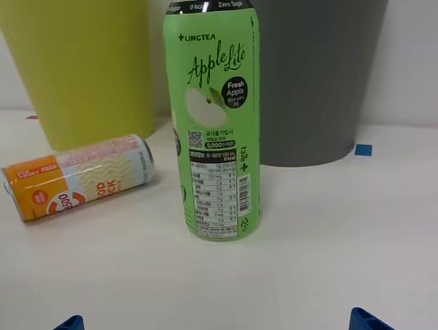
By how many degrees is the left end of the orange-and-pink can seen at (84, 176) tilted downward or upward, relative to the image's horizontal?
20° down.
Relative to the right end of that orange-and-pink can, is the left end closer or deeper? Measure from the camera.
Closer.
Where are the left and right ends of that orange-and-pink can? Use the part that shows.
(11, 202) and (151, 152)
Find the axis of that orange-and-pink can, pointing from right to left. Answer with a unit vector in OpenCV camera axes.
x=-0.81, y=0.32, z=-0.50
